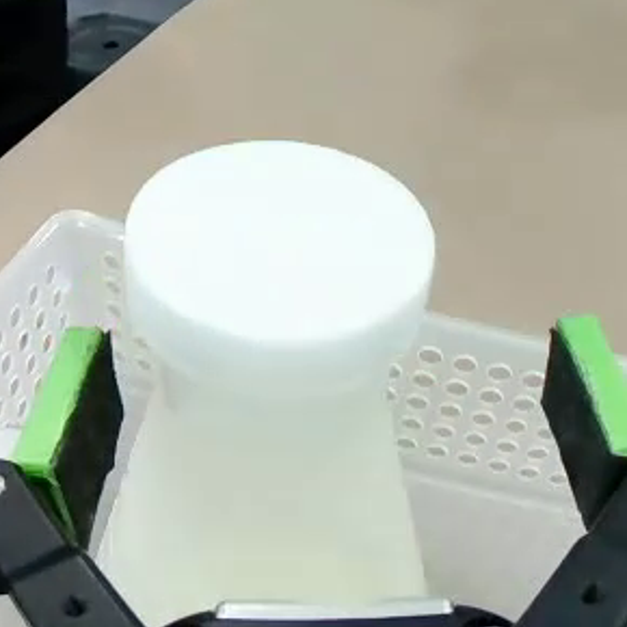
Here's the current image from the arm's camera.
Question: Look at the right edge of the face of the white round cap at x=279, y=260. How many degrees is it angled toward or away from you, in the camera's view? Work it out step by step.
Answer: Normal (right, down, forward): x=0.04, y=-0.71, z=-0.71
Result: 2° away from me

